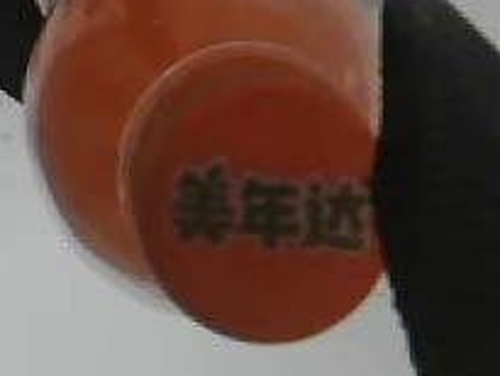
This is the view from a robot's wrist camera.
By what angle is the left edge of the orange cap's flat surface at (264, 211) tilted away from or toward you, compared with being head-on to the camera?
5° toward me.
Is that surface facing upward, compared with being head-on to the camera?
No.
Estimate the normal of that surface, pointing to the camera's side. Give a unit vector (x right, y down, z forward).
[0.07, 0.14, -0.99]
